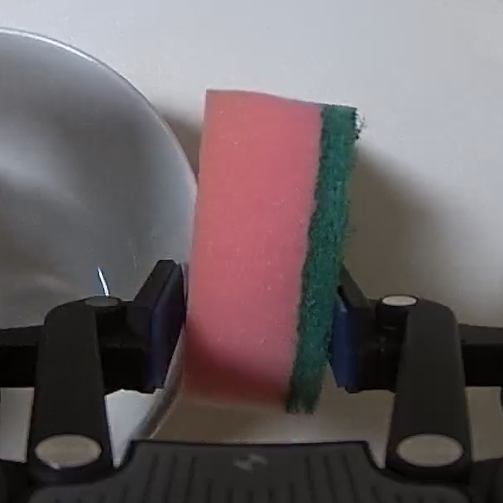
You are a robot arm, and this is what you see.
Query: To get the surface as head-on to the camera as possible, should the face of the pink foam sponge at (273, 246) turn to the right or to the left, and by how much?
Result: turn it to the right by 2 degrees
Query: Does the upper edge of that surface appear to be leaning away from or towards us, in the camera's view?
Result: towards us
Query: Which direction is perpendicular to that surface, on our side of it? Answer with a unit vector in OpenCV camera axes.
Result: [-0.07, 0.19, -0.98]
